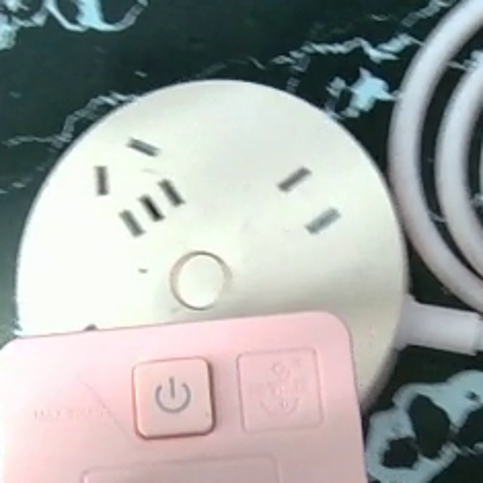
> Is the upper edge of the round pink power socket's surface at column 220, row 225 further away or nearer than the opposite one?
further away
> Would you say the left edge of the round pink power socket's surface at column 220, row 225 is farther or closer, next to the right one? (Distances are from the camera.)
farther
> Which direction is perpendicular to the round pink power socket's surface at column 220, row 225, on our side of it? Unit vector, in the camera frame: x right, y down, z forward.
[-0.21, -0.20, -0.96]
